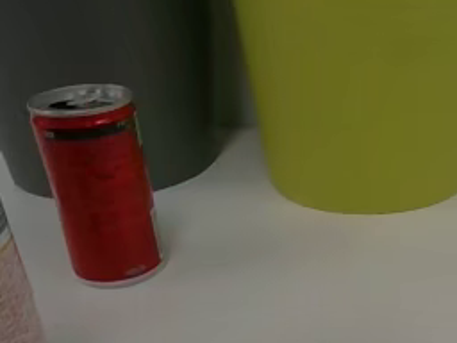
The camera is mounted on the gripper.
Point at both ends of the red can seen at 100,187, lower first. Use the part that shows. 122,284 and 78,85
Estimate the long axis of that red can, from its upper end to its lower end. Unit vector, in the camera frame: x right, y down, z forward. [0.10, 0.94, 0.34]
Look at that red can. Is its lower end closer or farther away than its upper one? Farther away.
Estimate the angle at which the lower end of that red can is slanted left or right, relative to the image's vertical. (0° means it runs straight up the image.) Right by 13 degrees.
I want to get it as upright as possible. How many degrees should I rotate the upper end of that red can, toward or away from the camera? Turn it toward the camera by 1 degree.
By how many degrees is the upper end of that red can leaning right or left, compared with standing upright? Right by 1 degree.
